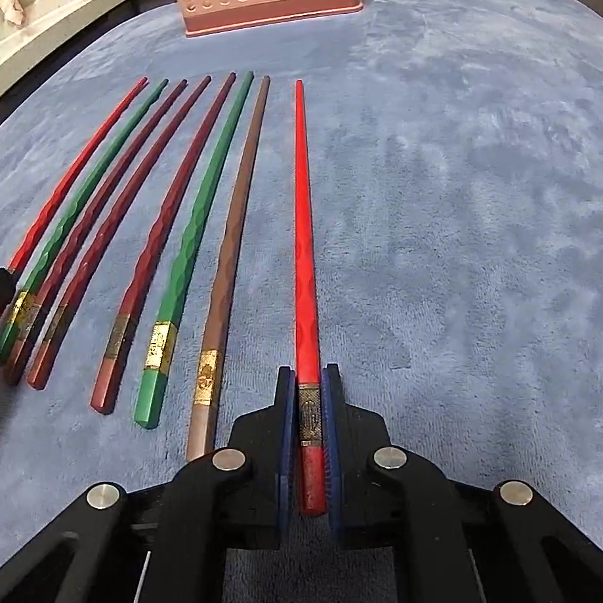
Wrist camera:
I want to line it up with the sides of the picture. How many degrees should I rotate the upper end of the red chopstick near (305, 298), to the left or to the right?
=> Turn it to the right by 2°
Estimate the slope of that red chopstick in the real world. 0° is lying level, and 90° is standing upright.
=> 2°
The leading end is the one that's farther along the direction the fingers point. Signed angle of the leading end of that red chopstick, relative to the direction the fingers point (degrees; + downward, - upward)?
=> -37
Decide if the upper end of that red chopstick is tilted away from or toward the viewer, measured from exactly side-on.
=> Away from the viewer
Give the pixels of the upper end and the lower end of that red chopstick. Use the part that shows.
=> (299, 80) and (313, 516)
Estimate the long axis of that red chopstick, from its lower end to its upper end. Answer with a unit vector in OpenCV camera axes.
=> (-0.02, -0.82, 0.57)
